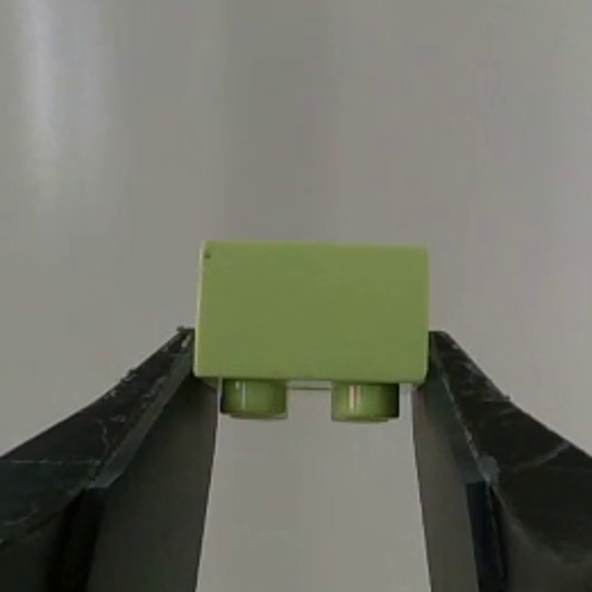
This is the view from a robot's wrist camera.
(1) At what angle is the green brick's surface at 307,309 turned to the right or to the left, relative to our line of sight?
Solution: 1 degree to the right
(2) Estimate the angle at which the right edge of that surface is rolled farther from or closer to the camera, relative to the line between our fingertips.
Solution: 4 degrees farther from the camera
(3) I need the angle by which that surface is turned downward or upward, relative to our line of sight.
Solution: 13 degrees upward
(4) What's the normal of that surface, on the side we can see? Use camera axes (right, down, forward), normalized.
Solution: x=0.00, y=-0.24, z=-0.97
